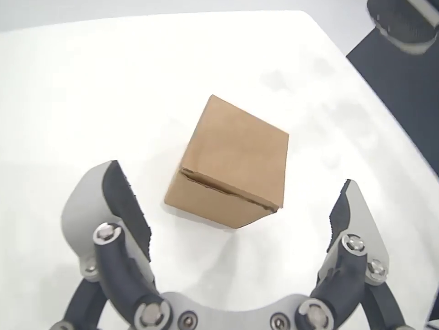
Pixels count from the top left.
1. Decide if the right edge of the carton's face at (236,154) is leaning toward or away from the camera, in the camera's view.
away
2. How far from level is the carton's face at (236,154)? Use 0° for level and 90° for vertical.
2 deg
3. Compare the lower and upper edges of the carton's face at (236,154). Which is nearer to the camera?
lower
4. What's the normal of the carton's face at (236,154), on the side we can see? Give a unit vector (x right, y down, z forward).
x=0.34, y=-0.42, z=-0.84
